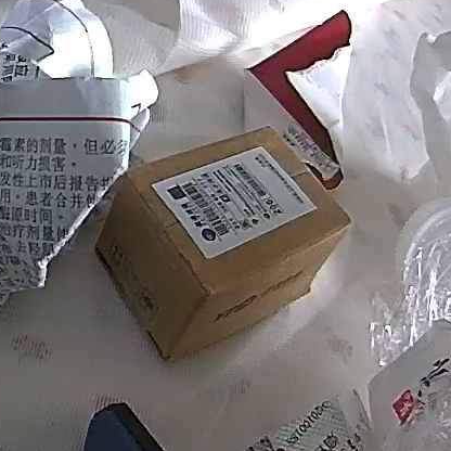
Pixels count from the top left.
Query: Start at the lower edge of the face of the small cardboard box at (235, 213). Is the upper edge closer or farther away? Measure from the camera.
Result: farther away
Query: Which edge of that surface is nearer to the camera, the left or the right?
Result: the left edge
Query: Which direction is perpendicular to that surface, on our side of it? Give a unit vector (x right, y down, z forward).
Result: (0.40, -0.59, -0.70)
